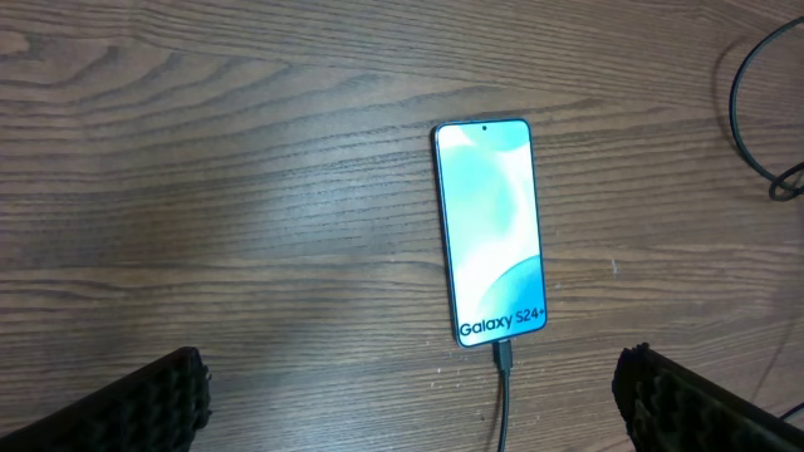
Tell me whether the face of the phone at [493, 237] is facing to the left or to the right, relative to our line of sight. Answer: To the right
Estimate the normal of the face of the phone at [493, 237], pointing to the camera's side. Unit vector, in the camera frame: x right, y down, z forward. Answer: x=0.29, y=0.06, z=-0.95
